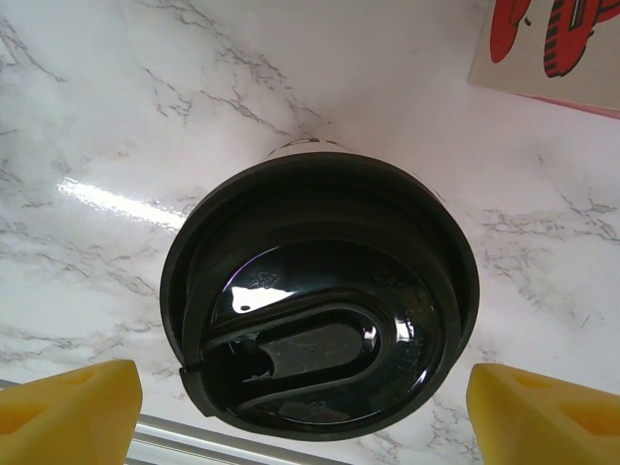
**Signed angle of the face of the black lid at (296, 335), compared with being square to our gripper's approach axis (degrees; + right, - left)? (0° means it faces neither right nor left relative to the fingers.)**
1

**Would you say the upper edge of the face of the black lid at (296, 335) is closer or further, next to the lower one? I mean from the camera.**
Closer

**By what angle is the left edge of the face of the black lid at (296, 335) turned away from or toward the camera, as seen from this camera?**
0 deg

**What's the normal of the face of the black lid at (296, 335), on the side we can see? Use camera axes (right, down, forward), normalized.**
x=0.03, y=0.35, z=-0.94

